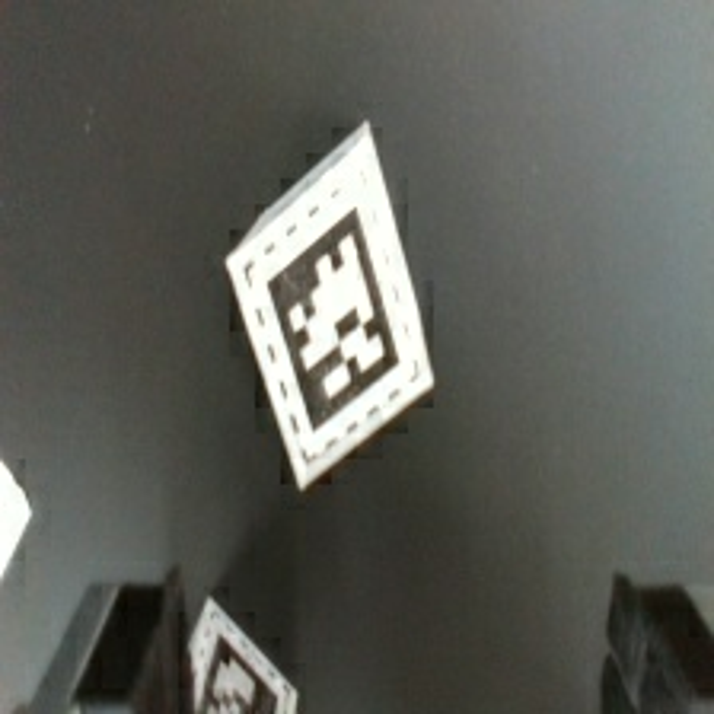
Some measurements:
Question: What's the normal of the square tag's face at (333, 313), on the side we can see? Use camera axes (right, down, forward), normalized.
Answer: (-0.02, 0.29, -0.96)

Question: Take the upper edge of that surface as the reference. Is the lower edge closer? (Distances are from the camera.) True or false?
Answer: false

